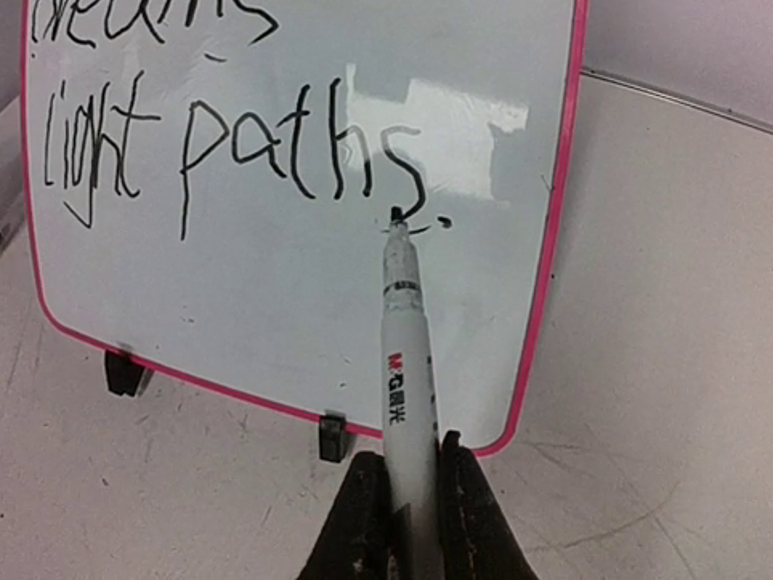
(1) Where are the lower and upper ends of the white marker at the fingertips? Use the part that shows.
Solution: (421, 579) and (397, 208)
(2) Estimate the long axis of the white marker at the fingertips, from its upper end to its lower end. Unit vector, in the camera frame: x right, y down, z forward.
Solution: x=0.02, y=0.73, z=-0.69
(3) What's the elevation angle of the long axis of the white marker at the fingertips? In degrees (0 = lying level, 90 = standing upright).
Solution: 13°.
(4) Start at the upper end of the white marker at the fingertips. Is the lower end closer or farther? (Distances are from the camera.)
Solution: Closer.
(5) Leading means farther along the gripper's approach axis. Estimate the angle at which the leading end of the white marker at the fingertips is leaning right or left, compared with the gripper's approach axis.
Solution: 3° left.
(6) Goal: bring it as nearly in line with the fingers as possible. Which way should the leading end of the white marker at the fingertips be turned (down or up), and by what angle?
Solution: Turn it 11° down.
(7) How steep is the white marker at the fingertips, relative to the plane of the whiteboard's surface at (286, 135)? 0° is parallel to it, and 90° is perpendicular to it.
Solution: 61°.
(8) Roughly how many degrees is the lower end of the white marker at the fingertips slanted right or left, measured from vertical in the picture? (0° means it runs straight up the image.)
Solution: 4° right.
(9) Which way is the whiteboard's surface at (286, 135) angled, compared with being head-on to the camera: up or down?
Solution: Down.
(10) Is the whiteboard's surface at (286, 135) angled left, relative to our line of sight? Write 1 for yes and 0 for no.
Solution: 1
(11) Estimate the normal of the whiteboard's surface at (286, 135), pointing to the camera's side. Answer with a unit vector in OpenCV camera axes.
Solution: x=-0.27, y=0.38, z=-0.88
